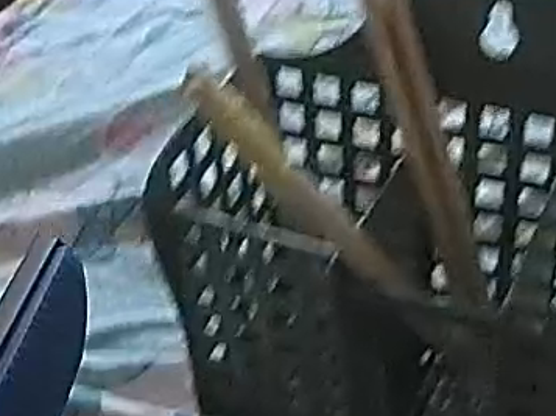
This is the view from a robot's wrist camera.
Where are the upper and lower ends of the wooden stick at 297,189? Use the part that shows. 189,75 and 407,300
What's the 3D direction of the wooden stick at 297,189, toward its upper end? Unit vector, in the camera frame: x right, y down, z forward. [-0.52, -0.51, -0.69]
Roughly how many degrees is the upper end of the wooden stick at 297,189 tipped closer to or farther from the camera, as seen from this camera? 45° closer.
